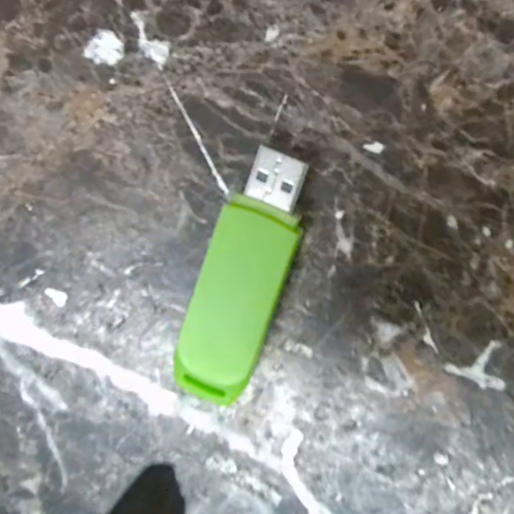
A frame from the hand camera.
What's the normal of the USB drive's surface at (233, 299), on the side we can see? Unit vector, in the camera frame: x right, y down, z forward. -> (-0.24, 0.19, -0.95)
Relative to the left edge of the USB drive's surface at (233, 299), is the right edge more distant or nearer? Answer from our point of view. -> nearer
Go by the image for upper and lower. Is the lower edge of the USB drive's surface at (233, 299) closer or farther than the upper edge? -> farther
